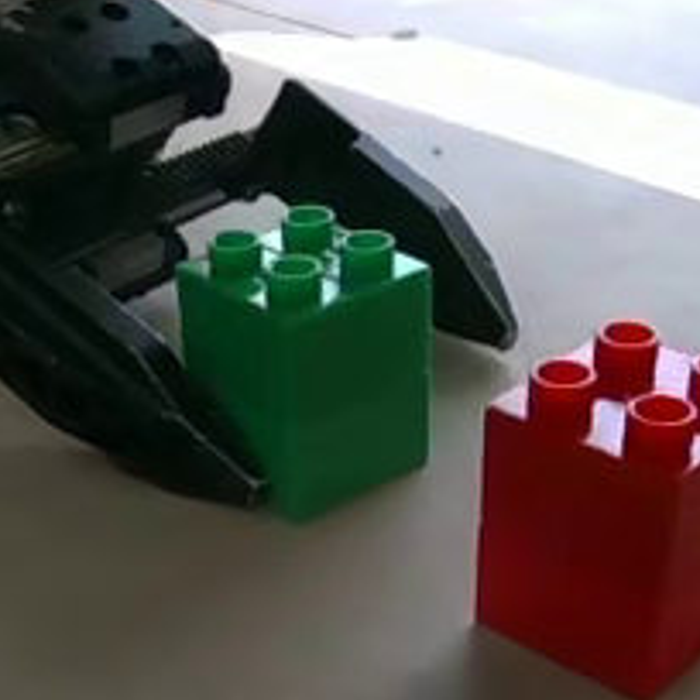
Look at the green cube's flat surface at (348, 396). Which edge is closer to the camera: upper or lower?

upper

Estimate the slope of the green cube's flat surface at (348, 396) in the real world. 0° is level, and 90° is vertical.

88 degrees

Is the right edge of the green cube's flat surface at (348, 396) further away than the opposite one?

yes

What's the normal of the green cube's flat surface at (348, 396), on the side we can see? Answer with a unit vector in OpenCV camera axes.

x=0.59, y=0.32, z=-0.74

